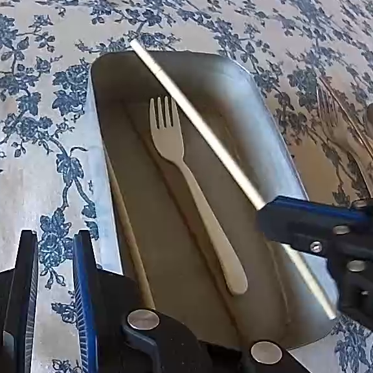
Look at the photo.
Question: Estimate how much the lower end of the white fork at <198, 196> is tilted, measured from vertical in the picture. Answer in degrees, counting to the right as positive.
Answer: 27

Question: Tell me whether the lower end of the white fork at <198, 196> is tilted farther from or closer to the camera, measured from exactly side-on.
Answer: closer to the camera

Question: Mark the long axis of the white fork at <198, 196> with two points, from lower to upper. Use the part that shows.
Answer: <243, 293> and <147, 101>

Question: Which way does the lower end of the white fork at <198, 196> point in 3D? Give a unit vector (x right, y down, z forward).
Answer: (0.43, 0.83, -0.35)

